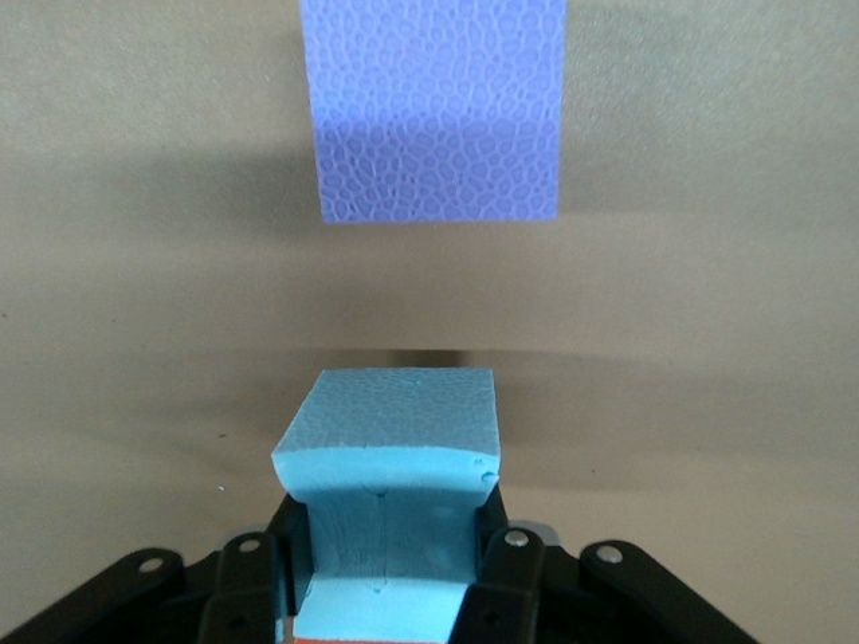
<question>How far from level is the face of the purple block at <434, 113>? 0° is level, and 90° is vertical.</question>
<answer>3°</answer>
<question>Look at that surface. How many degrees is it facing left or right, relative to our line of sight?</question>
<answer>left by 4°</answer>
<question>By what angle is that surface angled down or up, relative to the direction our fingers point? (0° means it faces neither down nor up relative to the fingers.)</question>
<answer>down by 15°</answer>
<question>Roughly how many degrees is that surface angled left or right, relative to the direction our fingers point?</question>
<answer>left by 5°</answer>
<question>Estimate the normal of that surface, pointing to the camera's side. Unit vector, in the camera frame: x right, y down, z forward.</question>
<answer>[-0.08, 0.37, -0.93]</answer>
